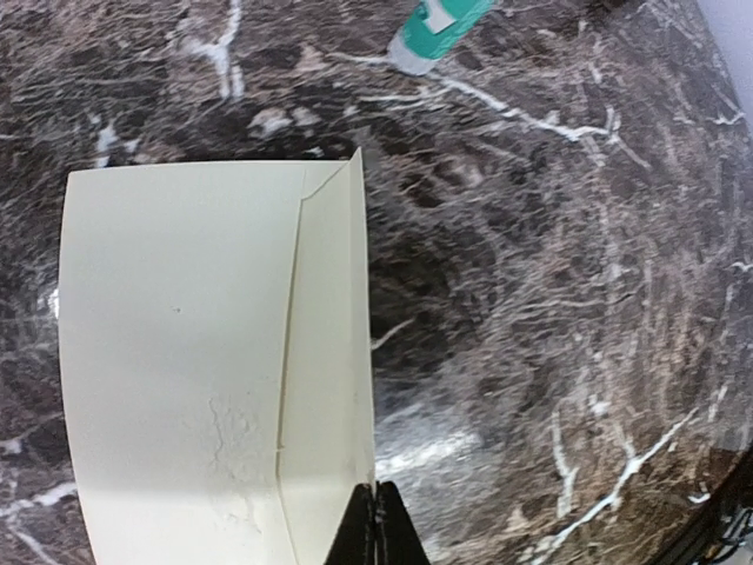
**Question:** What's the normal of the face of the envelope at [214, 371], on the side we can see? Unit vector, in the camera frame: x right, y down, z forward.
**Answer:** (0.30, -0.07, -0.95)

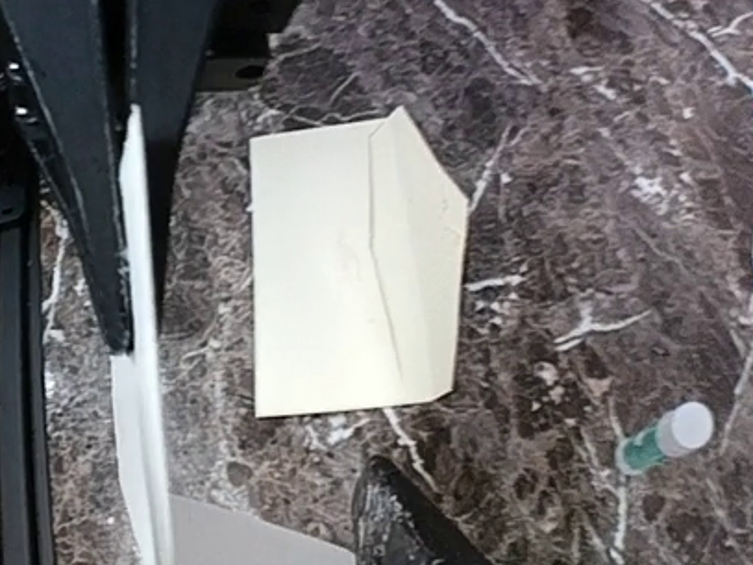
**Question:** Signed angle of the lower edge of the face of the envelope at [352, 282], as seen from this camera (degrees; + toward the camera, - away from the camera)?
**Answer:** 24

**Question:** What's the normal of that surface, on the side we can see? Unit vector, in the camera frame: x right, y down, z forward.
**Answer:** (-0.03, -0.41, -0.91)

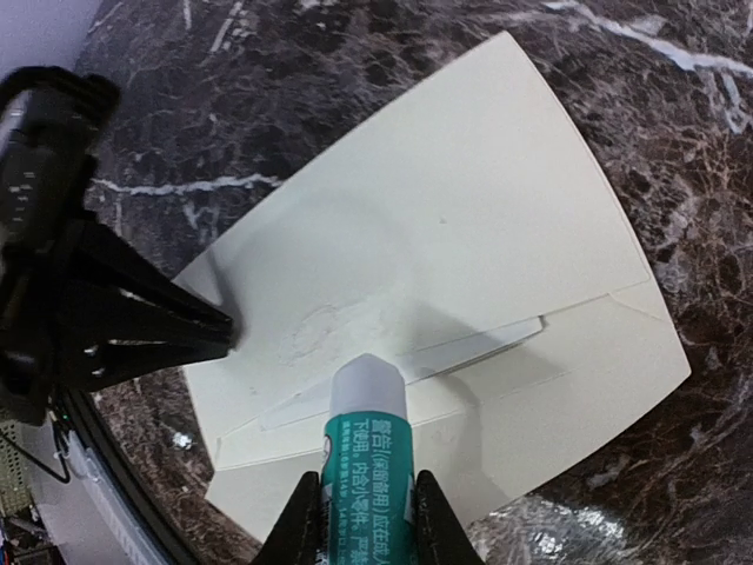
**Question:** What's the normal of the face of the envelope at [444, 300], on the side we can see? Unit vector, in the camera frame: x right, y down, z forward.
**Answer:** (-0.50, -0.03, -0.86)

